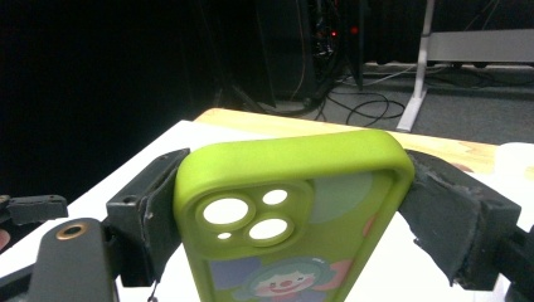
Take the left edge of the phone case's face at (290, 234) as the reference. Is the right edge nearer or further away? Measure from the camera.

Further away.

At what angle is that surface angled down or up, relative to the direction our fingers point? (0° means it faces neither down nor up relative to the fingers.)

21° down.

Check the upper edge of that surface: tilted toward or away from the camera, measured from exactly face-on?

Toward.

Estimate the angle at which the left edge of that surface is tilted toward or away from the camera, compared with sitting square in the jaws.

10° toward.

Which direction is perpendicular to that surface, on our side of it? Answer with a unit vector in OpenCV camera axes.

x=0.18, y=0.61, z=-0.77

